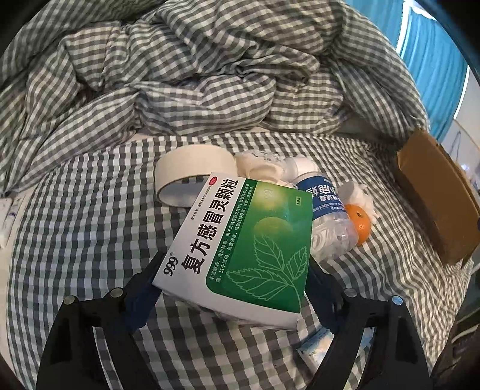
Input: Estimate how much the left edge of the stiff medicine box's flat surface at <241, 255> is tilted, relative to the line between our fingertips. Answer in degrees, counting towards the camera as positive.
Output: -4
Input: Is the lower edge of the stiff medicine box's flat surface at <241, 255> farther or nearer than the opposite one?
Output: Nearer.
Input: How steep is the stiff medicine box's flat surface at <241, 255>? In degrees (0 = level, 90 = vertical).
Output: 10°.
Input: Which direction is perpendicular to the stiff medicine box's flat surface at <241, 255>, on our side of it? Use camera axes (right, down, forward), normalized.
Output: [-0.02, -0.65, -0.76]
